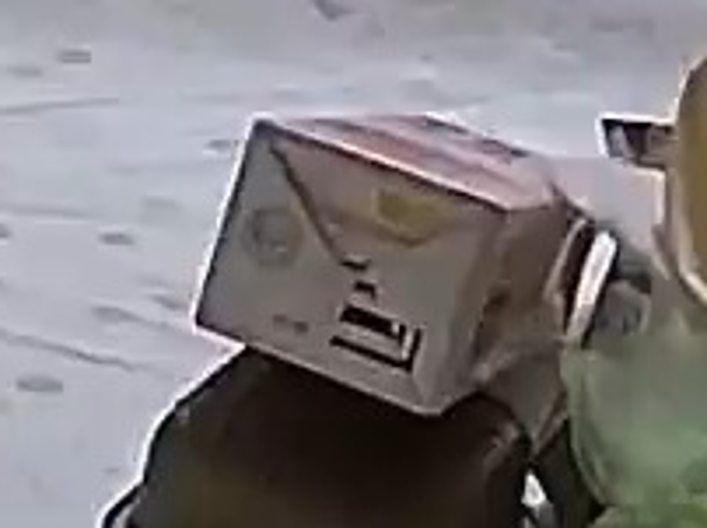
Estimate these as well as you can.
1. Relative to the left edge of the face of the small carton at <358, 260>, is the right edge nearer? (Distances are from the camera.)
yep
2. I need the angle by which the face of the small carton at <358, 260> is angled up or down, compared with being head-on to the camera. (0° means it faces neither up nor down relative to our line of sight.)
2 degrees down
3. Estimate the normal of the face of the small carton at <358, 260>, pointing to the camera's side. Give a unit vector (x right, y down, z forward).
(-0.26, 0.04, -0.96)
